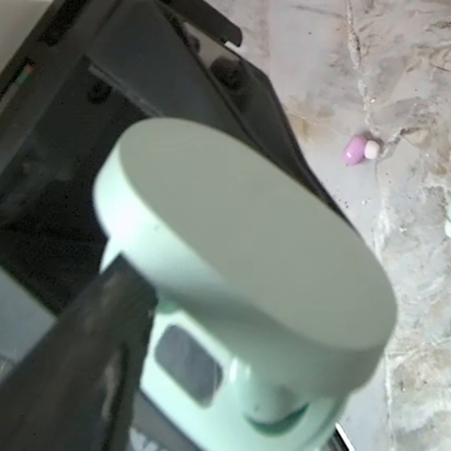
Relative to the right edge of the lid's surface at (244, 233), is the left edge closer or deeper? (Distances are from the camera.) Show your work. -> Normal (right, down, forward): [0.41, -0.68, -0.60]
Result: Closer.
